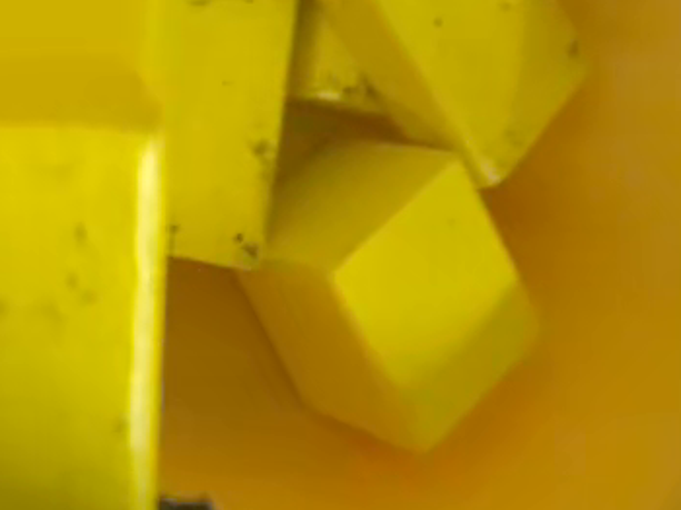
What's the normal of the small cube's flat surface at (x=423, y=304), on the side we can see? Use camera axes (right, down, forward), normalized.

(0.61, 0.13, -0.78)

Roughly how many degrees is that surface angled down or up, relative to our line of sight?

down by 11°

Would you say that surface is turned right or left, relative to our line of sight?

right

